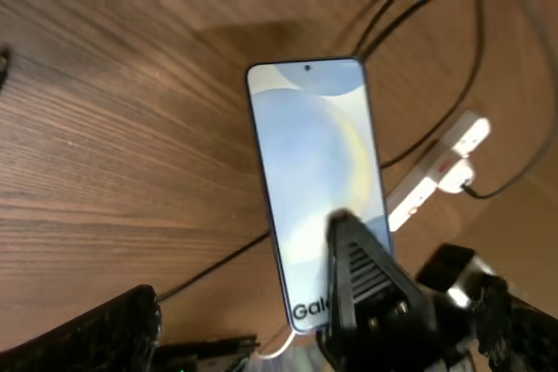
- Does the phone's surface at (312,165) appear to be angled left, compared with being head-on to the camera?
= no
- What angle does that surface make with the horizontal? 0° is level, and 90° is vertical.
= 42°
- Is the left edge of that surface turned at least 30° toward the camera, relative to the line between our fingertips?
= no
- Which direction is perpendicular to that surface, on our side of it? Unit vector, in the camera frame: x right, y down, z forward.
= [0.21, 0.03, -0.98]
